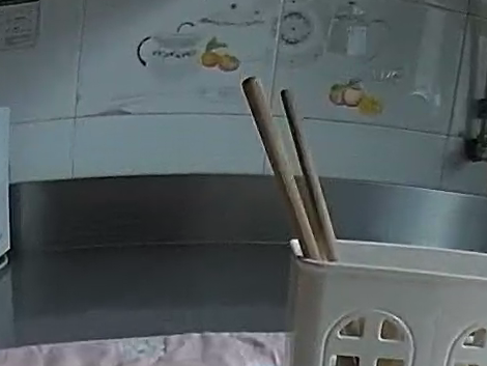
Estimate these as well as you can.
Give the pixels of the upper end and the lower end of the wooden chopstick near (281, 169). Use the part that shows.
(248, 77) and (314, 262)
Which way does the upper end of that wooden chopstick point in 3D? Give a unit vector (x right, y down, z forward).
(-0.35, -0.88, -0.33)
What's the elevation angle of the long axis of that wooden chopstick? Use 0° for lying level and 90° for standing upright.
63°
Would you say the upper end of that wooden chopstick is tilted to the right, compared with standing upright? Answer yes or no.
No
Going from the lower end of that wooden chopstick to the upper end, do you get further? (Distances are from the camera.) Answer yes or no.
No
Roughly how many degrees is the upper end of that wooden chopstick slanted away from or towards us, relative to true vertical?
16° towards
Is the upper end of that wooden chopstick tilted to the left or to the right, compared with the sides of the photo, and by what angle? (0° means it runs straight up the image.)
20° left
